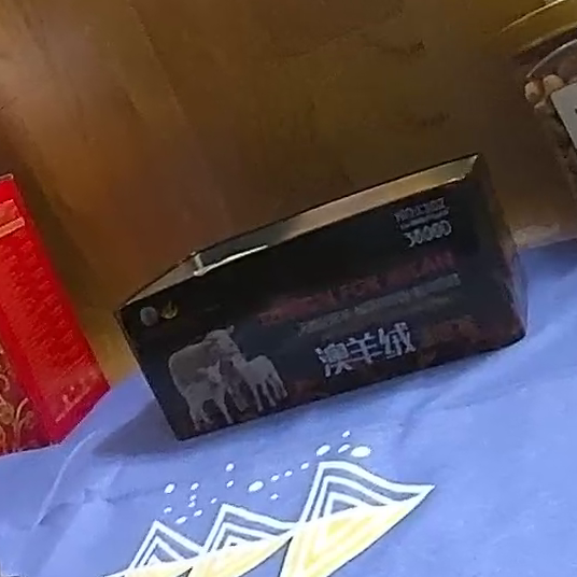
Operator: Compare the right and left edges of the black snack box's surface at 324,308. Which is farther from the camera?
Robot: Left.
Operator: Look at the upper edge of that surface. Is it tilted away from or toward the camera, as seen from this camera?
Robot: Toward.
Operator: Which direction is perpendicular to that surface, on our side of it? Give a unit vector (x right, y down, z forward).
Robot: x=-0.27, y=0.28, z=-0.92
